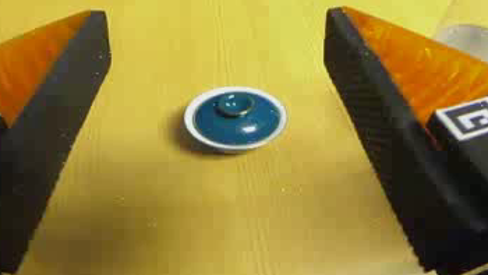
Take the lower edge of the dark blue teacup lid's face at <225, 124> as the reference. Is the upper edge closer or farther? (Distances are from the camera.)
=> Farther.
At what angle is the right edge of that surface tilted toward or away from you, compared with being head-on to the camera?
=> Toward by 2 deg.
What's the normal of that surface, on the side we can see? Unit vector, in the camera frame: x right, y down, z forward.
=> x=0.00, y=-0.38, z=-0.92
